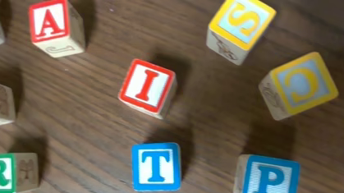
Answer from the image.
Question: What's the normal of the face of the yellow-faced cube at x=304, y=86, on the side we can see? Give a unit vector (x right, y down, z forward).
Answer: x=-0.09, y=-0.20, z=-0.98

